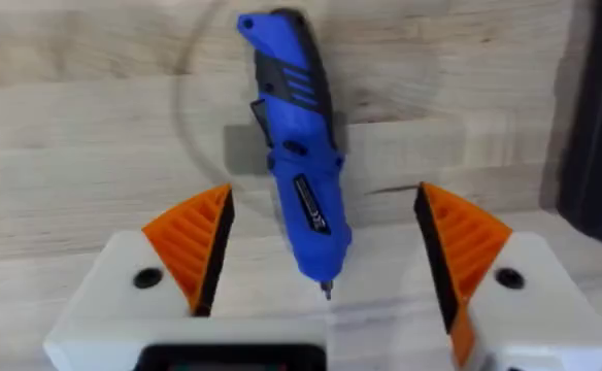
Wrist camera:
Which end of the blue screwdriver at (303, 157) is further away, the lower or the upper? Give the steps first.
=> Ends: upper (276, 8); lower (329, 299)
Axis, lower to upper (right, down, forward): [-0.18, -0.95, -0.27]
Result: Lower
